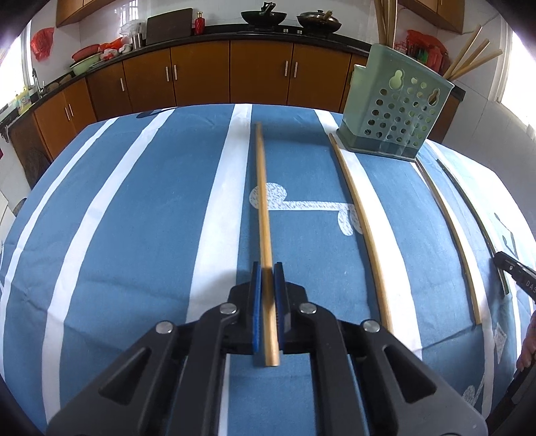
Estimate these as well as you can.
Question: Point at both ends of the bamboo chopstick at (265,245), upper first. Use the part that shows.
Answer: (259,122) and (272,366)

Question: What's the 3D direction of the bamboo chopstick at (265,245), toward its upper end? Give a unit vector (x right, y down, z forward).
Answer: (-0.05, -0.77, 0.64)

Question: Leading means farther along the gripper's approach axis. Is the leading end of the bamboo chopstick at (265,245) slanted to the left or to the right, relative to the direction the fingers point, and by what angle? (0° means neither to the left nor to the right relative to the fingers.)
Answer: 3° left

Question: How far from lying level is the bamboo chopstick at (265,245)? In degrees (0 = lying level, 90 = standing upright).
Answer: 2°

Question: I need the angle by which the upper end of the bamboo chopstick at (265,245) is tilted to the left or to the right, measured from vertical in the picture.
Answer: 3° left

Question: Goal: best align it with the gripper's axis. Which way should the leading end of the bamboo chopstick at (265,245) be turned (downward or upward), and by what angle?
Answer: Turn it 35° down

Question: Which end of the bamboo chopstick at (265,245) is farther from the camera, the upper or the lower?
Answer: Upper

